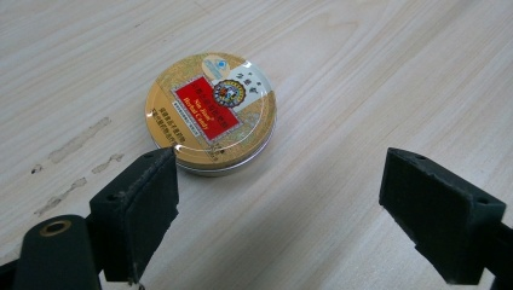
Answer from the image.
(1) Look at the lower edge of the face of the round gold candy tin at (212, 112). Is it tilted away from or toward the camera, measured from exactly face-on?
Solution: Toward.
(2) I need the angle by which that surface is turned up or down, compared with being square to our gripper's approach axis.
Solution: 40° up.
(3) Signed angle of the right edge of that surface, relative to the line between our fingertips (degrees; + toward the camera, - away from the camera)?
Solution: -2
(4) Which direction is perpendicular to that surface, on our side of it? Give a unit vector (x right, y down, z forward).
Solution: x=0.03, y=-0.38, z=-0.92
